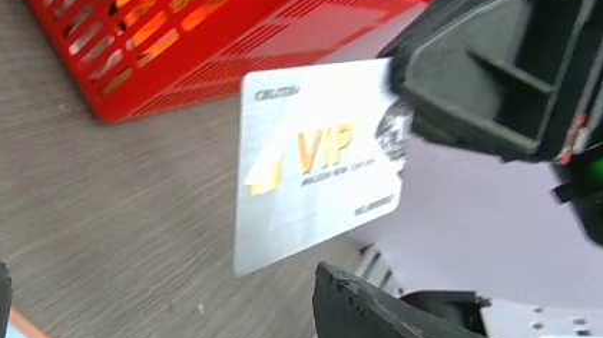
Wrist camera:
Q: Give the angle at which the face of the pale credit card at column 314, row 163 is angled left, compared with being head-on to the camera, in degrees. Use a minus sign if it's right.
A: -55
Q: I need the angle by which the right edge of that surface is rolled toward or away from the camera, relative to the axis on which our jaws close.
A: Away by 39 degrees.
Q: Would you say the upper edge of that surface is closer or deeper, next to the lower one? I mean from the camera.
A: Closer.
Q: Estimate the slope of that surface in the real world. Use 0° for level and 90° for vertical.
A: 44 degrees.
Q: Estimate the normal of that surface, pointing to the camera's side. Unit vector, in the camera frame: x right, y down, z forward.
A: (0.78, 0.24, -0.58)
